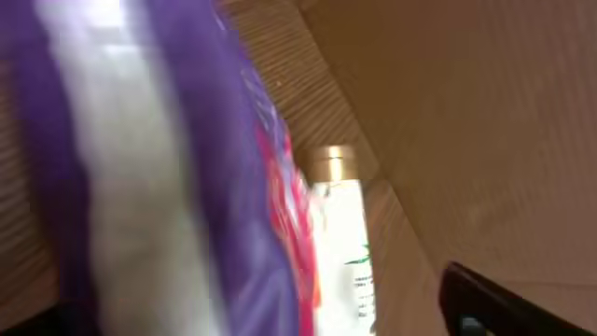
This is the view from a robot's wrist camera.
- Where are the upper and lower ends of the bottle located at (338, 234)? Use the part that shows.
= (330, 146) and (347, 335)
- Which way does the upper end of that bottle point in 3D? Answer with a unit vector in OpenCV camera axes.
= x=-0.08, y=-0.99, z=0.09
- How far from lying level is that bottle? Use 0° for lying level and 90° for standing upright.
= 4°
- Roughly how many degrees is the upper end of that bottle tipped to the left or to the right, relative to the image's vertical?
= left by 5°
